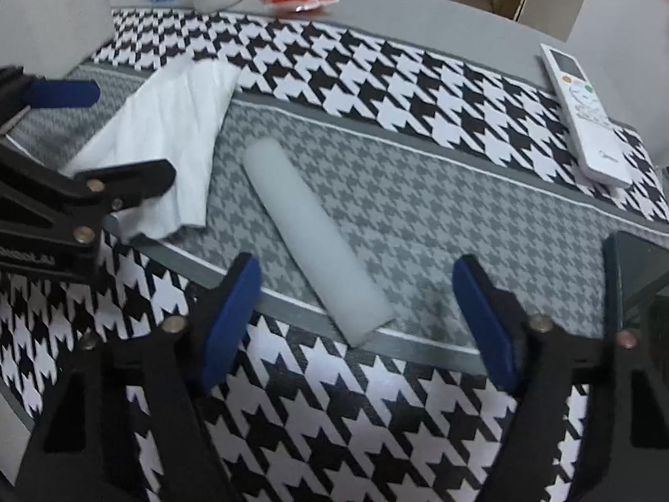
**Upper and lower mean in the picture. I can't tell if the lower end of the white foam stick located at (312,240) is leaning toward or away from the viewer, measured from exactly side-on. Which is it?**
Toward the viewer

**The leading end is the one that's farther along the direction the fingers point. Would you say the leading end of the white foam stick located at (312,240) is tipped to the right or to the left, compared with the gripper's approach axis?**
To the left

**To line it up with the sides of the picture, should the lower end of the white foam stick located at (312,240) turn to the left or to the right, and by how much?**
Turn it 32° to the left

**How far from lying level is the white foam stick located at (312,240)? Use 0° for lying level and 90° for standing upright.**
1°

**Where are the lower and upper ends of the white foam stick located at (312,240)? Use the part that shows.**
(374,335) and (254,142)

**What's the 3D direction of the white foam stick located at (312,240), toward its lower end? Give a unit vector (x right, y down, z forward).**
(0.51, 0.79, -0.33)

